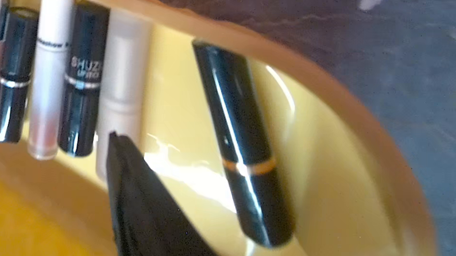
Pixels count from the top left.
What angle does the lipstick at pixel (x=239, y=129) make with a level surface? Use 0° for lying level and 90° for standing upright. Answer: 1°.
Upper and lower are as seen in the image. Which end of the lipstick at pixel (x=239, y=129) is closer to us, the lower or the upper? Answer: The upper end.
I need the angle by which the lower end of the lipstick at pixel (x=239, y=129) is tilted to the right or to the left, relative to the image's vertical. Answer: To the right by 16°.
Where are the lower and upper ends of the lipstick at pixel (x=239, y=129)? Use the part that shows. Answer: (x=272, y=247) and (x=213, y=37)
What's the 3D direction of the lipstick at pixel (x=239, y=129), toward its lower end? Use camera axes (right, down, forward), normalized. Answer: (0.16, 0.89, 0.43)
